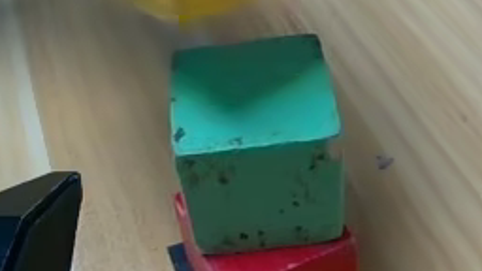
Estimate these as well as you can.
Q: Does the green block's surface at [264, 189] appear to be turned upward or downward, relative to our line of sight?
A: downward
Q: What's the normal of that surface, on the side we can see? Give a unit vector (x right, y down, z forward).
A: [0.08, 0.68, -0.73]
